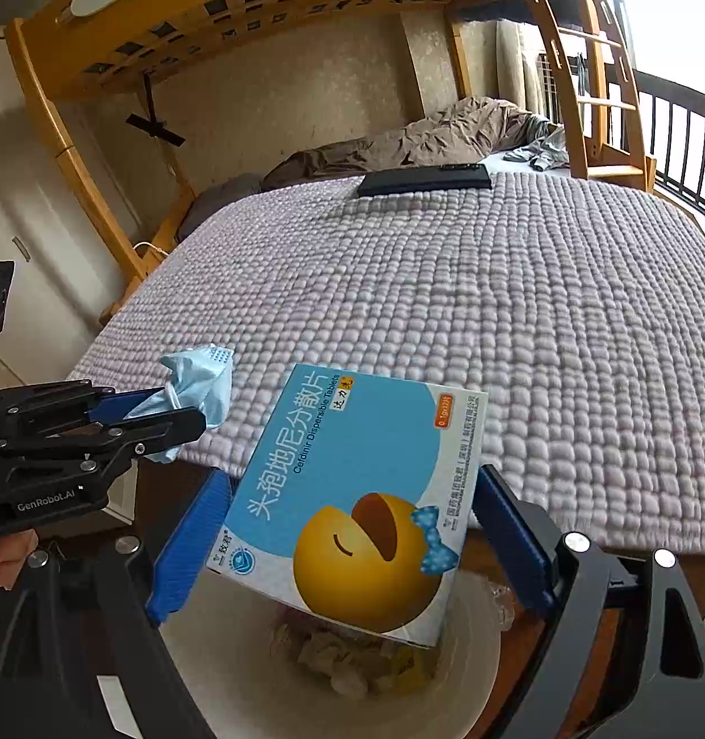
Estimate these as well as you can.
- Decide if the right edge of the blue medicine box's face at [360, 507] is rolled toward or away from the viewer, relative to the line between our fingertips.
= toward
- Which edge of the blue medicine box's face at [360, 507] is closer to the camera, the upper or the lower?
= lower
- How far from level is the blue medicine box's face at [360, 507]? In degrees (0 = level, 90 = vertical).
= 6 degrees
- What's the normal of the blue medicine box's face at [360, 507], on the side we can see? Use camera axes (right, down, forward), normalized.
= [-0.15, -0.62, -0.77]
